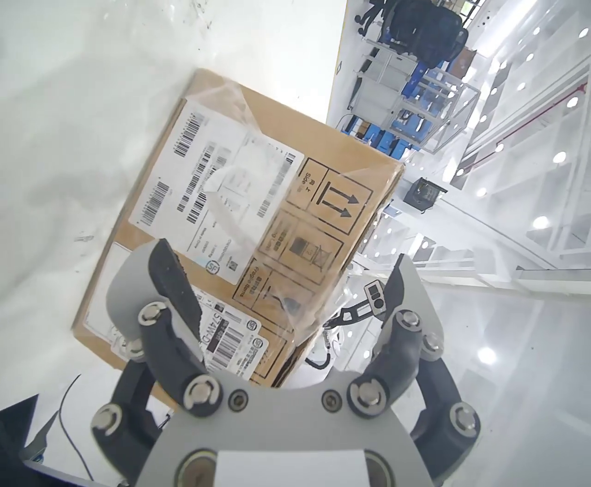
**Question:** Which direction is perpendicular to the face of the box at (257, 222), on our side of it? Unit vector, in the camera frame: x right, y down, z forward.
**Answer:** x=-0.07, y=0.00, z=-1.00

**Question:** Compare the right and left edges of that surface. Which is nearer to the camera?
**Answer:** right

